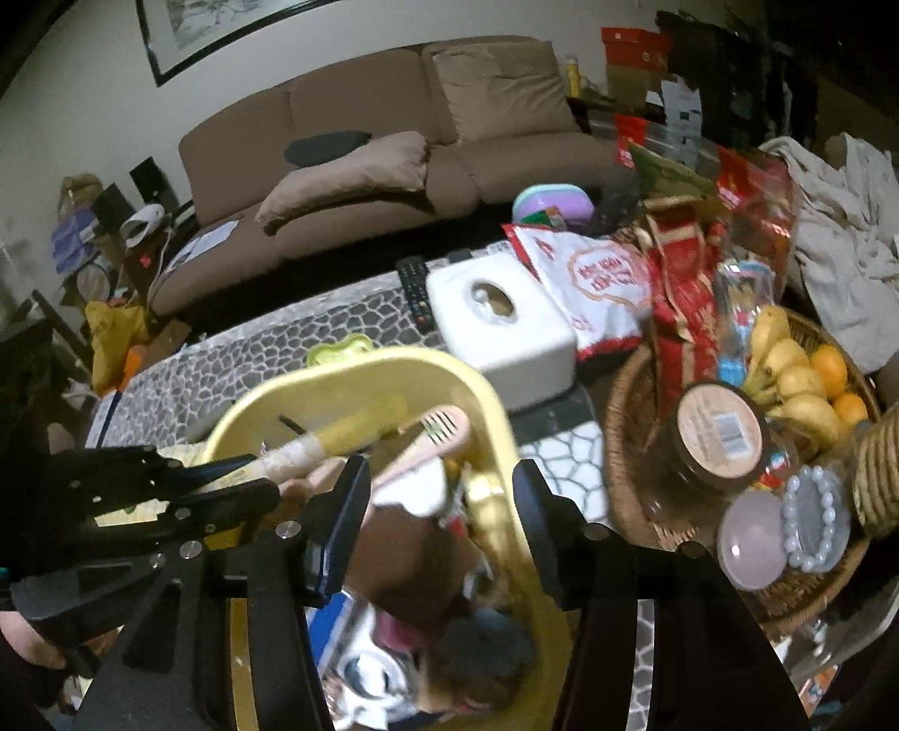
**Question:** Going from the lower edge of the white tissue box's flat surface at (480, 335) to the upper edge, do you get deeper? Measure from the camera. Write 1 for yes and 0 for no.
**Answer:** 1

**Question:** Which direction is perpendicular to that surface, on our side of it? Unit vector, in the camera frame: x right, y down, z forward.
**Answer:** x=-0.15, y=-0.63, z=-0.76

